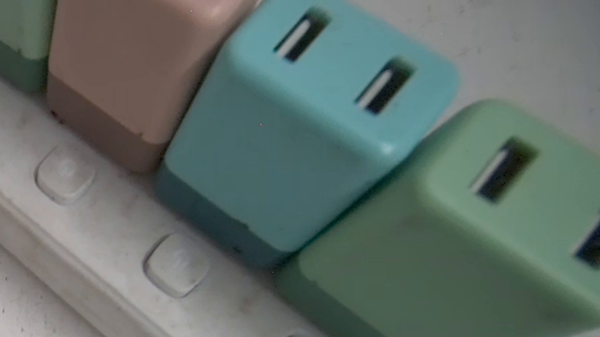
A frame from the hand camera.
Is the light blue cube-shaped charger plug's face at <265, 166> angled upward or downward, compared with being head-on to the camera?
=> Downward.
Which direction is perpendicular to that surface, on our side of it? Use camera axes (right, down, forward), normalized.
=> x=-0.42, y=0.55, z=-0.72
